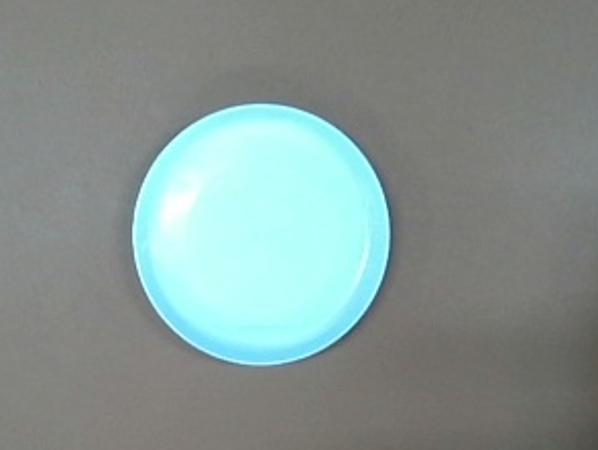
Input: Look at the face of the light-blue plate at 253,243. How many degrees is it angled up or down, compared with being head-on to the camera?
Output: up by 1°
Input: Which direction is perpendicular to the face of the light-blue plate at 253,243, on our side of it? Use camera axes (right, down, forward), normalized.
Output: x=0.04, y=-0.03, z=-1.00
